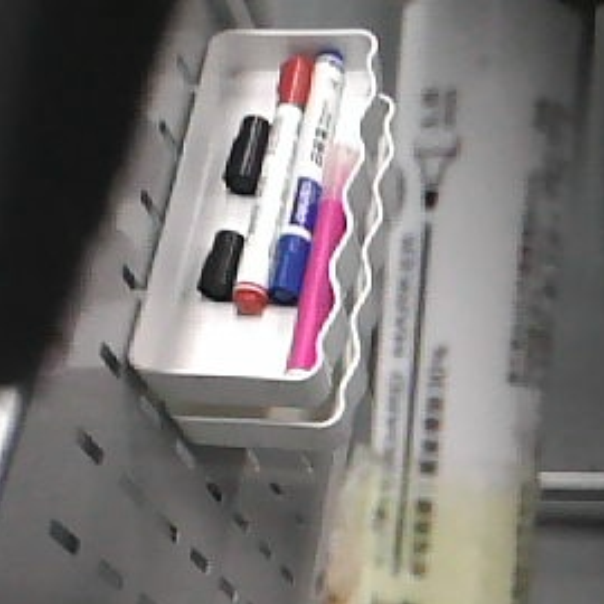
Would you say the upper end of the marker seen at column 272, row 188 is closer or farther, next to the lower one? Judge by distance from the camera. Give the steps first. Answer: Ends: upper column 302, row 55; lower column 244, row 314
Axis, lower to upper (right, down, forward): (0.17, -0.80, 0.57)
Result: farther
